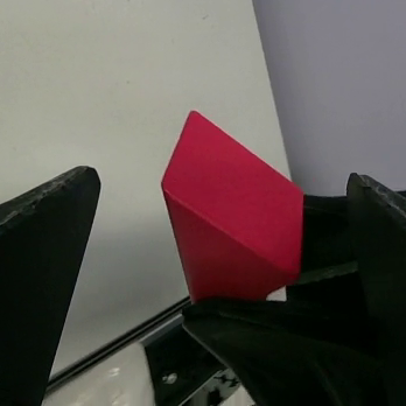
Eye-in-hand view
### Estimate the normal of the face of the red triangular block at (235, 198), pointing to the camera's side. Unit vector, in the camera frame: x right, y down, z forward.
[0.57, -0.40, -0.71]

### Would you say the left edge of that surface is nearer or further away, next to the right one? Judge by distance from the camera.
Nearer

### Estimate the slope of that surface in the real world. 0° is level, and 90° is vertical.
21°

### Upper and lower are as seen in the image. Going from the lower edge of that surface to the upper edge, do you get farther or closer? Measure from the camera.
Farther

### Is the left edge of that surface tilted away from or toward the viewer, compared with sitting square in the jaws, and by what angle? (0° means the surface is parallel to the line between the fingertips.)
38° toward

